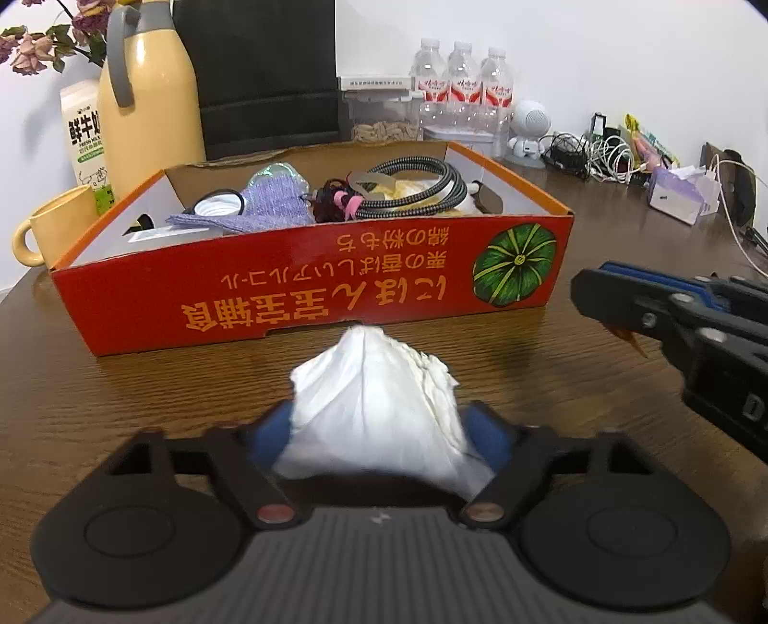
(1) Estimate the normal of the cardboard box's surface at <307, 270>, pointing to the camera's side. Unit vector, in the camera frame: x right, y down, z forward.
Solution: [0.19, 0.64, -0.75]
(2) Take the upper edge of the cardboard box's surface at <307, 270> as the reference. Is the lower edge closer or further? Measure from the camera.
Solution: further
